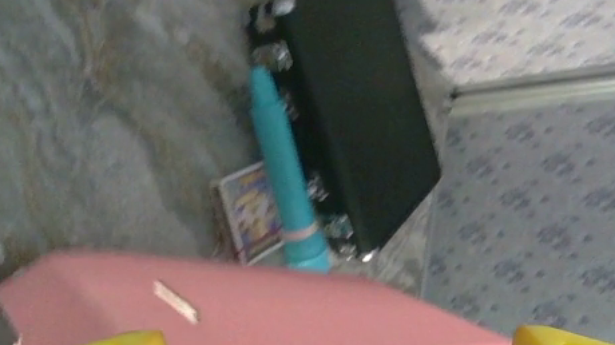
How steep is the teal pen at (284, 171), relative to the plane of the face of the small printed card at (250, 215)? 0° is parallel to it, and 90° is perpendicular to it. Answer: 1 degree
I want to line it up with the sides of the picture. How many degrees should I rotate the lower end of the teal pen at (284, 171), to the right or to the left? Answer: turn it 16 degrees left
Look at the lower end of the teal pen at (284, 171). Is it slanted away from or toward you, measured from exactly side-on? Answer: away
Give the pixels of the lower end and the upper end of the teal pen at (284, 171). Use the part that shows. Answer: (314, 275) and (255, 66)
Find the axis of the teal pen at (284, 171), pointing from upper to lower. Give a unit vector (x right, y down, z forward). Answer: x=0.25, y=0.93, z=0.27
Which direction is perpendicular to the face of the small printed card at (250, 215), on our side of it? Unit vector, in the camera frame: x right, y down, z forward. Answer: x=0.74, y=-0.03, z=-0.67
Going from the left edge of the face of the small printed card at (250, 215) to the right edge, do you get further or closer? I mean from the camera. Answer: further
